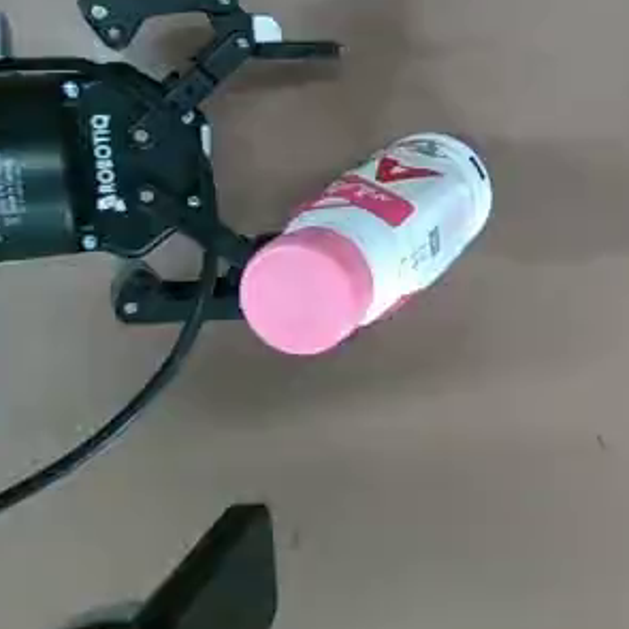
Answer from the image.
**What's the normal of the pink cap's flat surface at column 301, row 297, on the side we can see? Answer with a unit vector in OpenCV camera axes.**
(-0.27, 0.24, -0.93)

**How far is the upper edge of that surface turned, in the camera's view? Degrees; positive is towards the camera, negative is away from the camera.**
13

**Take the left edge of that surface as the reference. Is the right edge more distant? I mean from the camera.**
No.

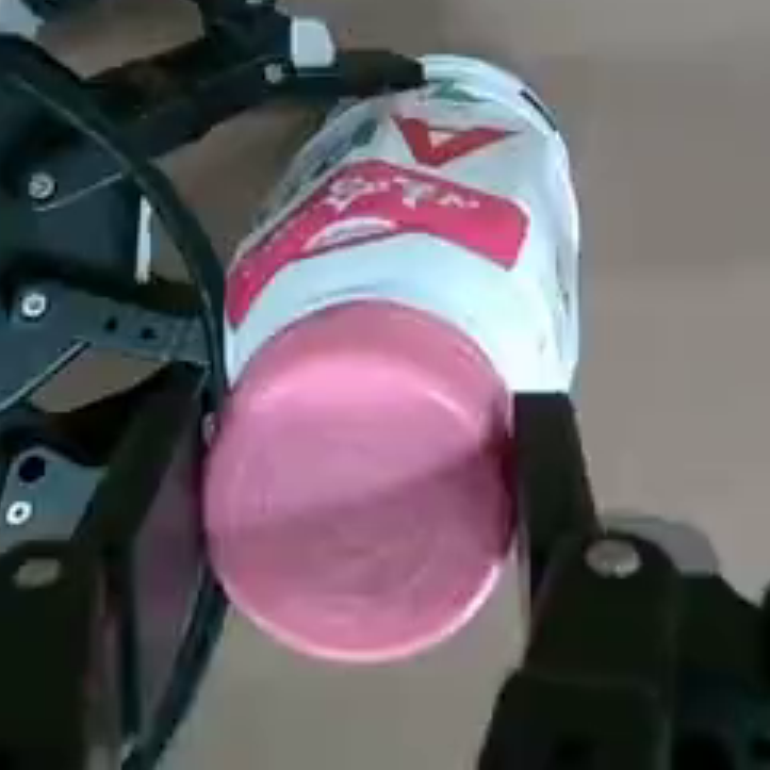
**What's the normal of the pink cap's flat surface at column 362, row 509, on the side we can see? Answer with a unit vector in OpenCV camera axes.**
(0.00, 0.27, -0.96)

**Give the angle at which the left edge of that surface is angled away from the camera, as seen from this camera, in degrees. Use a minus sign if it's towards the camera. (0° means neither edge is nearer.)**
1

